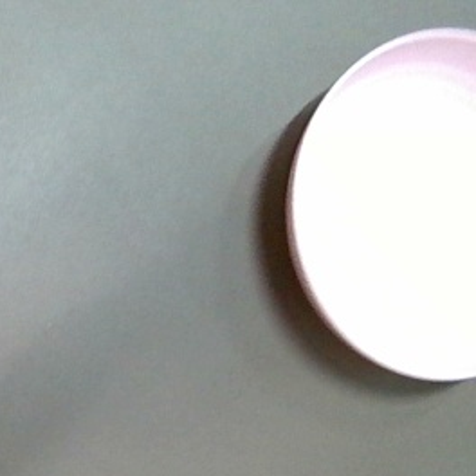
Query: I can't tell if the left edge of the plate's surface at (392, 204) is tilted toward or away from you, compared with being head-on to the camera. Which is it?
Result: toward me
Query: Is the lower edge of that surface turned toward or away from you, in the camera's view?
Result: toward me
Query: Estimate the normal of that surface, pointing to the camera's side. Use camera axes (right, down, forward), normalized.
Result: (0.56, -0.20, -0.80)
